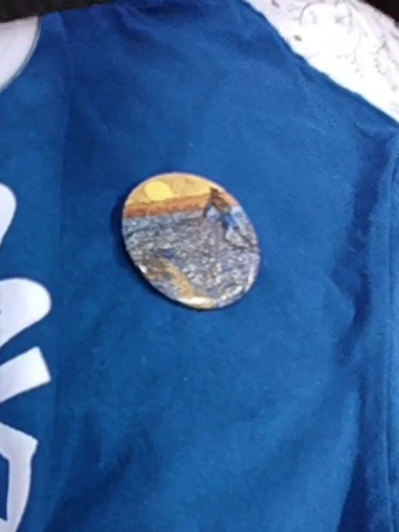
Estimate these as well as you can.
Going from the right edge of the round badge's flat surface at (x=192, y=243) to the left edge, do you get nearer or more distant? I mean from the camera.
nearer
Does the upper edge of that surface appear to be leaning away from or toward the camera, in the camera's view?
away
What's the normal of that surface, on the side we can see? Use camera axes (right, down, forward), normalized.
x=0.41, y=-0.45, z=-0.79
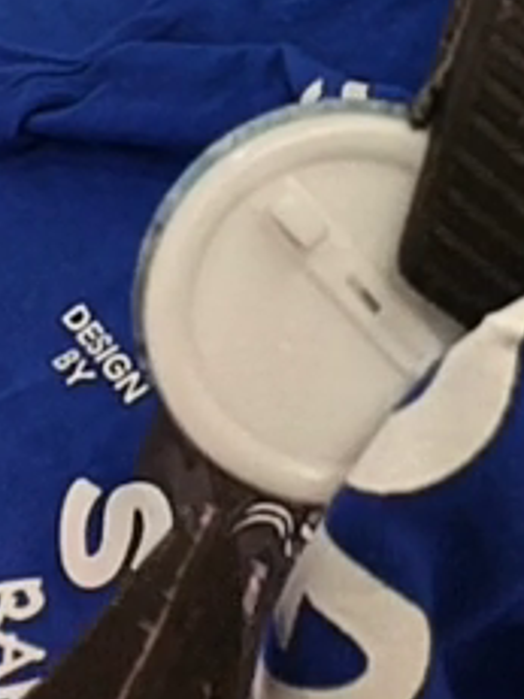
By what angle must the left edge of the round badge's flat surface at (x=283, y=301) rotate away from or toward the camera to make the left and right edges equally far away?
turn it away from the camera by 4 degrees
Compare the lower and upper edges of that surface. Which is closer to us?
upper
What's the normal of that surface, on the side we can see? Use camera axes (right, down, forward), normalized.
x=0.06, y=0.23, z=-0.97
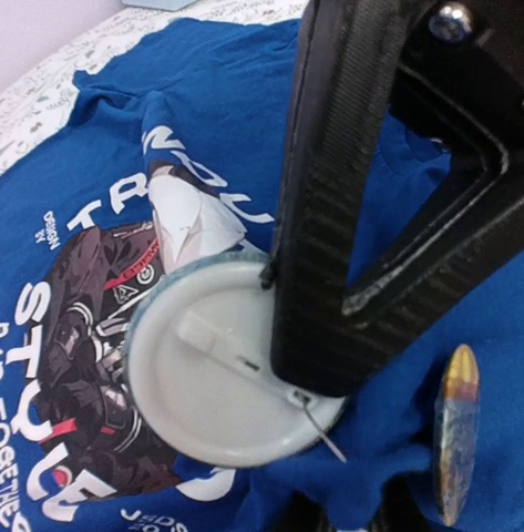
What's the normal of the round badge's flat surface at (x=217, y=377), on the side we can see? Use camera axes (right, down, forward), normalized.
x=0.12, y=0.13, z=-0.98
